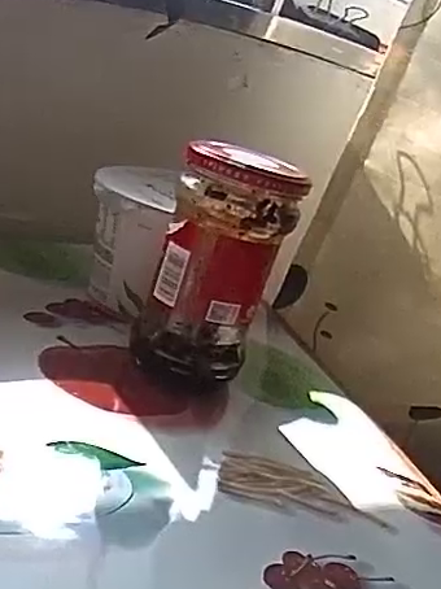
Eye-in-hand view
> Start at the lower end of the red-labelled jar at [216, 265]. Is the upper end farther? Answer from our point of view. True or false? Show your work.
Ends: upper [255, 150]; lower [178, 382]
Axis, lower to upper (right, down, forward): (0.29, -0.90, -0.31)
Result: false
